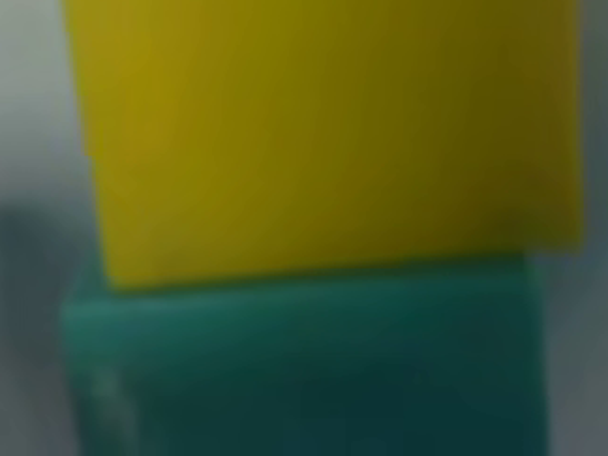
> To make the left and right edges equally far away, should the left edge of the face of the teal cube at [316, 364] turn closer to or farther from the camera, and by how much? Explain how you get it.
Normal (right, down, forward): x=0.04, y=0.39, z=-0.92
Result: Turn it farther from the camera by 3°
